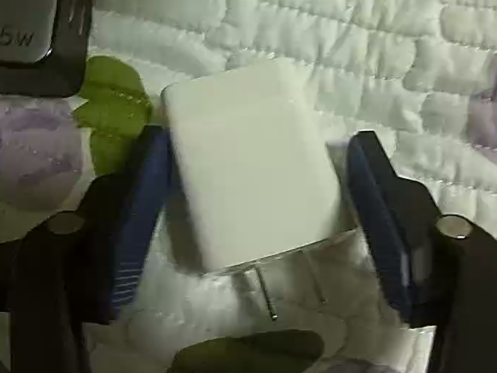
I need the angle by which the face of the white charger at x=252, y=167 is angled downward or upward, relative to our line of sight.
15 deg upward
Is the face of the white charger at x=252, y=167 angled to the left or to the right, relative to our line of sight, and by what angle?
3 deg to the left
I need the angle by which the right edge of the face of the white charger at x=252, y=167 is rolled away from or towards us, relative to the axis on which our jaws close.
3 deg towards us
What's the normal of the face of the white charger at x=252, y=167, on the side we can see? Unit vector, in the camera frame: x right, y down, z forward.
x=-0.07, y=-0.21, z=-0.97
